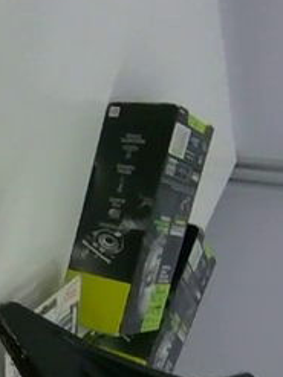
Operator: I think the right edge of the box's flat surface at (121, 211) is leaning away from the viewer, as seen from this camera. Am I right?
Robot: no
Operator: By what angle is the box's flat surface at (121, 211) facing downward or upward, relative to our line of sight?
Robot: up by 5°
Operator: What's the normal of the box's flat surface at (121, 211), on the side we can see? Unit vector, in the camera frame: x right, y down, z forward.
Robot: x=-0.28, y=-0.12, z=-0.95
